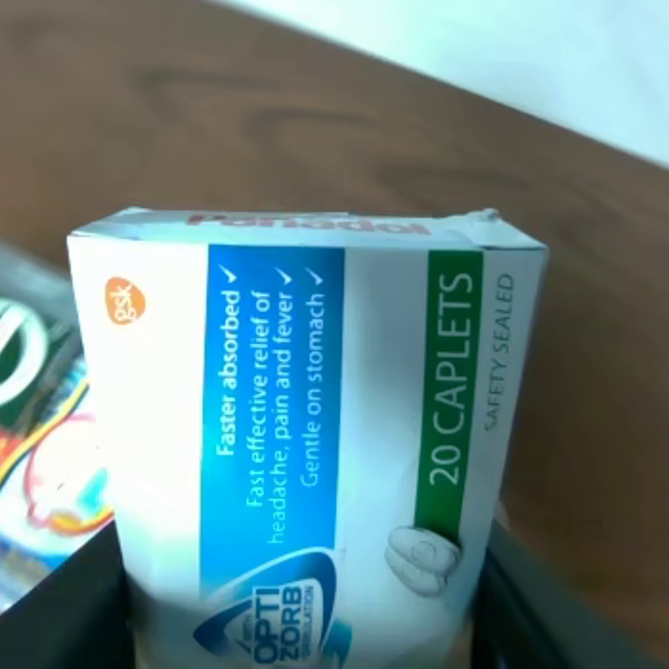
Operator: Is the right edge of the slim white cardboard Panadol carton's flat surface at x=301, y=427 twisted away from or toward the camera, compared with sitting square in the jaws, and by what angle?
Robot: 0°.
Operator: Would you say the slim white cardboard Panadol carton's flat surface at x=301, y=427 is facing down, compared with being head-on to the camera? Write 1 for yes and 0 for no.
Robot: 1
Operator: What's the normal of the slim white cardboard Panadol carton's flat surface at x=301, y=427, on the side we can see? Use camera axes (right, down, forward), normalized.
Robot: (0.04, 0.20, -0.98)
